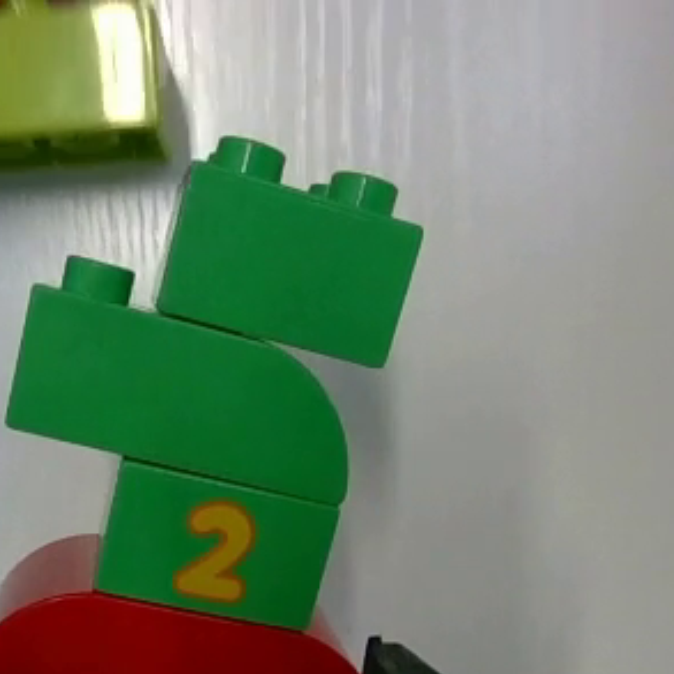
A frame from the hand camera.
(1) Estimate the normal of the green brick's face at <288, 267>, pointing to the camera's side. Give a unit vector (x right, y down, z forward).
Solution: (0.20, 0.01, -0.98)
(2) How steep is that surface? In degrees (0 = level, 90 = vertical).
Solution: 7°
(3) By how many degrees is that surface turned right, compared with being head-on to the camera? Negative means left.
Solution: 9
